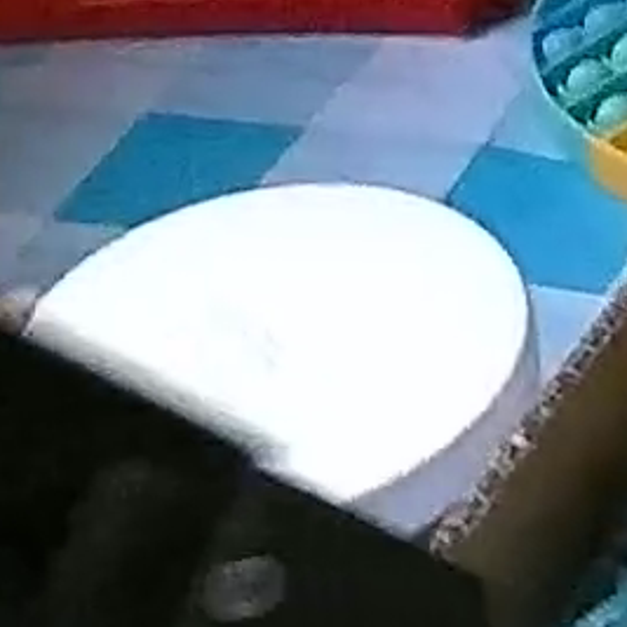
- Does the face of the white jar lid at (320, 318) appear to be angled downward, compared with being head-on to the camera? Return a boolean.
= False
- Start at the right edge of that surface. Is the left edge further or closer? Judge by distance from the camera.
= Further
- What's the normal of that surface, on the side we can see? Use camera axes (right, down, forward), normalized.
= (-0.19, -0.77, -0.60)
